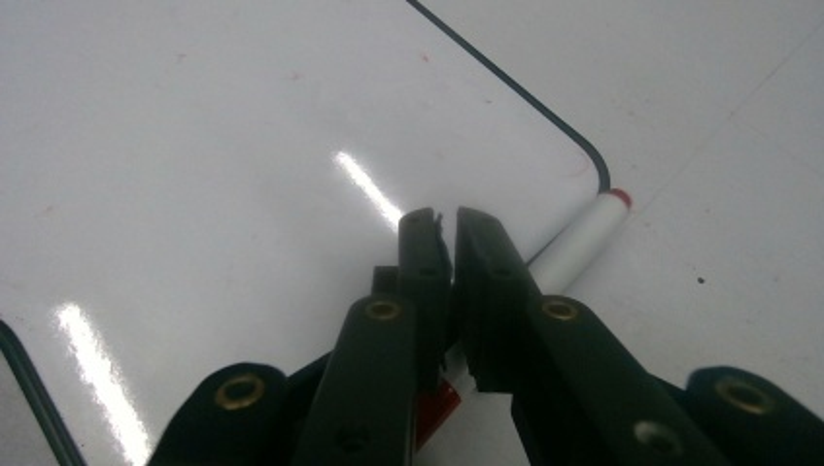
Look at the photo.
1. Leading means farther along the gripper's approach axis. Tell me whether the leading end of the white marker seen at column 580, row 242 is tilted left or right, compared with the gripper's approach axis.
Right.
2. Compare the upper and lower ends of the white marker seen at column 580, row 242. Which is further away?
The upper end.
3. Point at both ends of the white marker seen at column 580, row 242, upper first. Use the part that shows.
column 624, row 192 and column 538, row 288
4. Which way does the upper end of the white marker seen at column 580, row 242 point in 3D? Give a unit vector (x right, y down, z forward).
(0.70, -0.61, 0.37)
